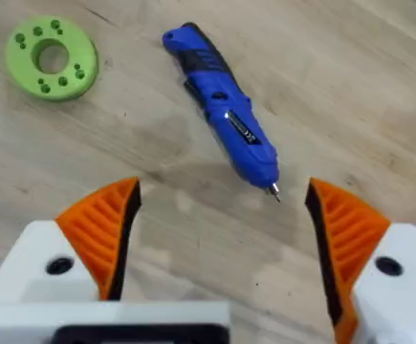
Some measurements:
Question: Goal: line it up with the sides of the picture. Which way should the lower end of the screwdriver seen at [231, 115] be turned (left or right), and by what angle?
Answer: turn it 29° left

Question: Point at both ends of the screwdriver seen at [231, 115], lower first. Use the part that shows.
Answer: [278, 201] and [180, 23]

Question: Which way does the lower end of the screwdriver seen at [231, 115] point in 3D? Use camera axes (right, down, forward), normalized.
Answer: [0.48, 0.87, 0.06]

